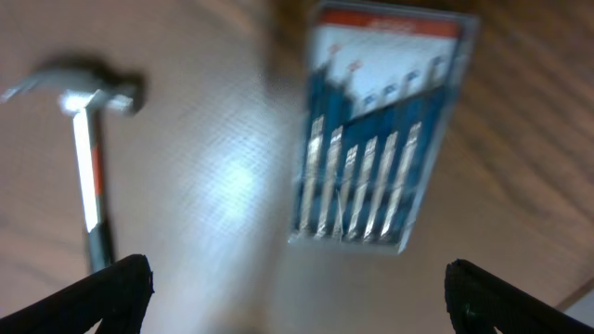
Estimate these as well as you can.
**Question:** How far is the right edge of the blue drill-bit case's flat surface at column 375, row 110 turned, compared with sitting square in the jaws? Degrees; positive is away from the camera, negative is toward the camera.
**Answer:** -2

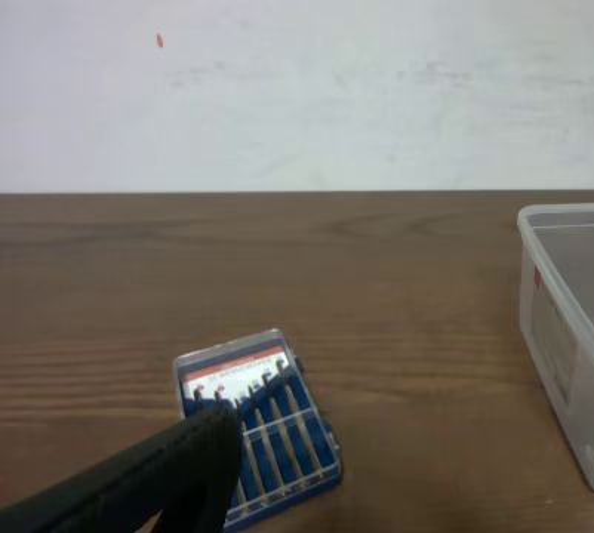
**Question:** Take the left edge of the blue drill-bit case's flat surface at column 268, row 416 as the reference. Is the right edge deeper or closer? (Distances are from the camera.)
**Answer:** Closer.

